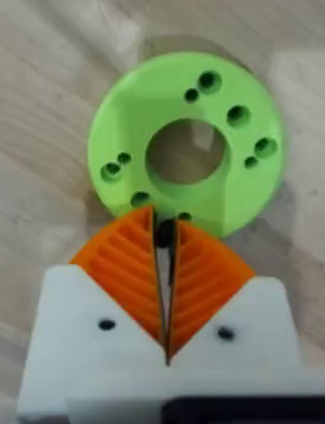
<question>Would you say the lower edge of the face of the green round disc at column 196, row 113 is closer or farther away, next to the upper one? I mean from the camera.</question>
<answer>Farther away</answer>
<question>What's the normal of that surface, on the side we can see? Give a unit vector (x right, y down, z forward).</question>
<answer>[0.05, 0.39, -0.92]</answer>
